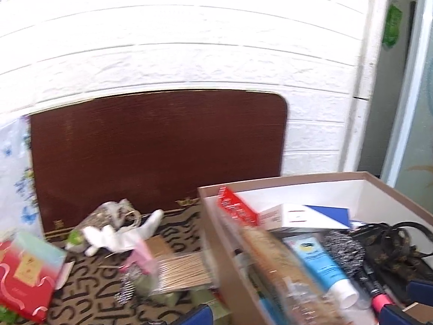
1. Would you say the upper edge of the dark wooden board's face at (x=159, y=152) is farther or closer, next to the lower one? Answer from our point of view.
Closer
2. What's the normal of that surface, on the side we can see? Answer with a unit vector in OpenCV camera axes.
[0.25, 0.29, -0.92]
